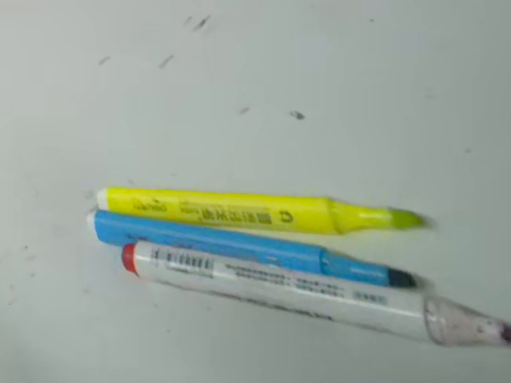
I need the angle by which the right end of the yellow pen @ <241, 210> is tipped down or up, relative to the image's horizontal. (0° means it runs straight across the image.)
5 degrees down.
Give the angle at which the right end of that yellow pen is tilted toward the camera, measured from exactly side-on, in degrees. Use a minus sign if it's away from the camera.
14
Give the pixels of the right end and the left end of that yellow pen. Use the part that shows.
<422, 225> and <97, 199>
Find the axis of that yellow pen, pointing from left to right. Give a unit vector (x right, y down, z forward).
x=0.97, y=-0.05, z=-0.23
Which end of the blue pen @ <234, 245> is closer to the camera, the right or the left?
Right.
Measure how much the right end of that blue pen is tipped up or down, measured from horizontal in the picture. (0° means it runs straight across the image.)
10 degrees down.
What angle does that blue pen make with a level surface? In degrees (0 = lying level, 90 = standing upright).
1 degree.
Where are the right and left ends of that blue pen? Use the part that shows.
<415, 279> and <91, 219>
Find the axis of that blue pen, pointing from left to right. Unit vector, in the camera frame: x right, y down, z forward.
x=0.95, y=0.02, z=-0.32
